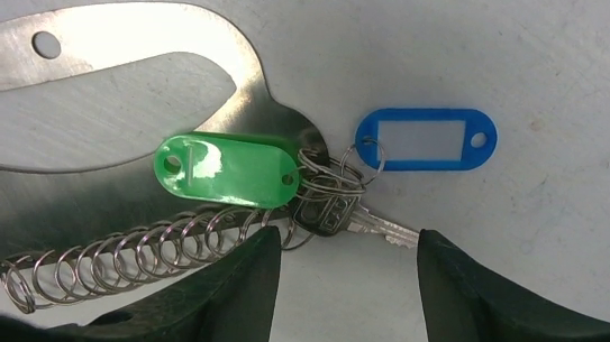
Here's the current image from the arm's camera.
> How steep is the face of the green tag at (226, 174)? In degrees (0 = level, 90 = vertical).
10°
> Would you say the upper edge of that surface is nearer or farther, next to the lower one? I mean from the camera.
nearer
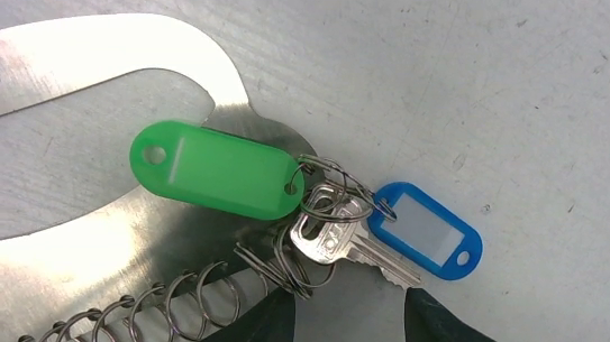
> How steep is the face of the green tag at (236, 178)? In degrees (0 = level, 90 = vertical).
12°
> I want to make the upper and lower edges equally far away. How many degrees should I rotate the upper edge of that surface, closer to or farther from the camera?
turn it closer to the camera by 5°
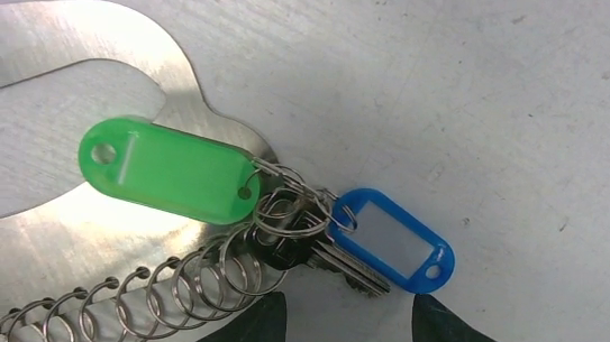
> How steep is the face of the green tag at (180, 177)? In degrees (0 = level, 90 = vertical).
13°
